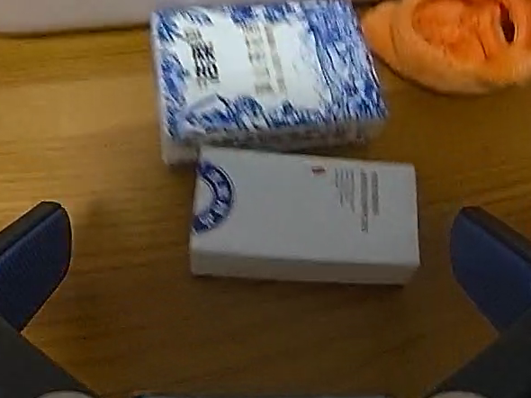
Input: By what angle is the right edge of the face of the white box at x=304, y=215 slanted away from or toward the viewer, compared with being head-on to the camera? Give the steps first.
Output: Normal (right, down, forward): x=0.08, y=-0.43, z=-0.90
Result: 8 degrees away from the viewer.
